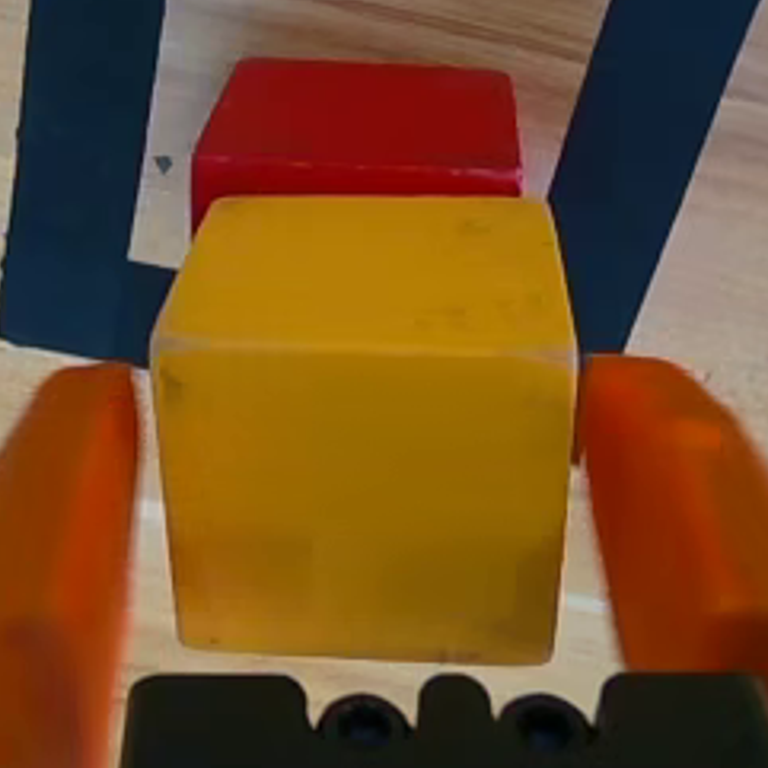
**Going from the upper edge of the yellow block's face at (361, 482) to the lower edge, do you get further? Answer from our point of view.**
Yes.

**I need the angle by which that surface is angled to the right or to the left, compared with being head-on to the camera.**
To the left by 2°.

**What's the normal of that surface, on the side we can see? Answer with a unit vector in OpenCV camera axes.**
(-0.01, 0.48, -0.88)

